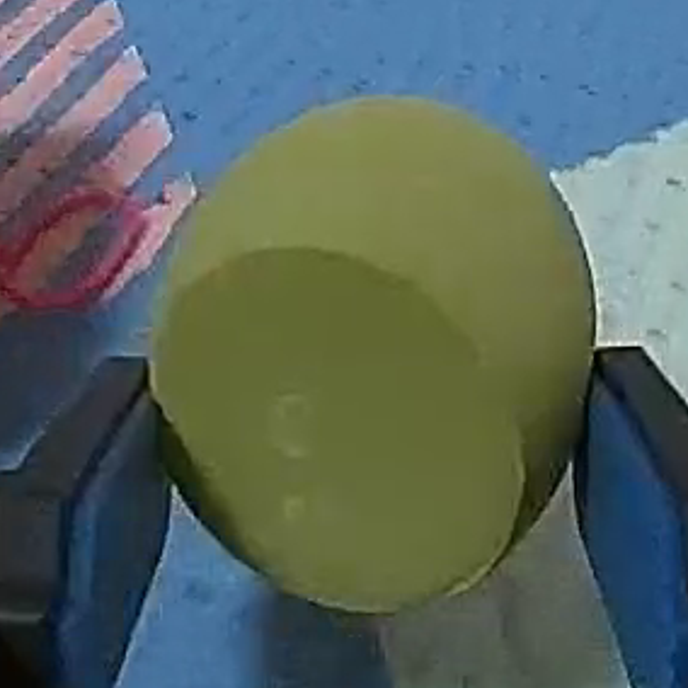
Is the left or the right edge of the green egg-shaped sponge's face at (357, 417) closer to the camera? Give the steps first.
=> Normal (right, down, forward): [-0.26, 0.38, -0.89]
Result: The right edge.
